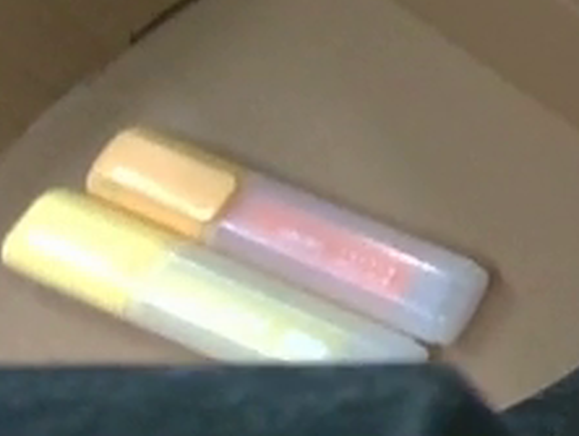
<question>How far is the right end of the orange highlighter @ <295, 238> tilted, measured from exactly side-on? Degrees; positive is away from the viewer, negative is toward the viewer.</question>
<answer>-28</answer>
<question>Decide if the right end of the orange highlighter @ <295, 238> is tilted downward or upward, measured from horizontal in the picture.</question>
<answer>down</answer>
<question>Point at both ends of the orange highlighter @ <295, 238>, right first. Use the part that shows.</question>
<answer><471, 316> and <101, 152></answer>
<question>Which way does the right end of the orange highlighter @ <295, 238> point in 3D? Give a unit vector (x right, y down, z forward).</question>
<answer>x=0.78, y=0.40, z=-0.48</answer>
